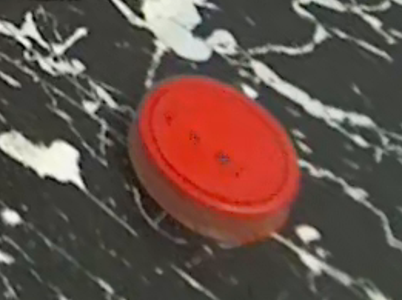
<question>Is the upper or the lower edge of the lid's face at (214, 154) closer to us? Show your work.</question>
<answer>Normal (right, down, forward): x=0.24, y=-0.52, z=-0.82
Result: The lower edge.</answer>
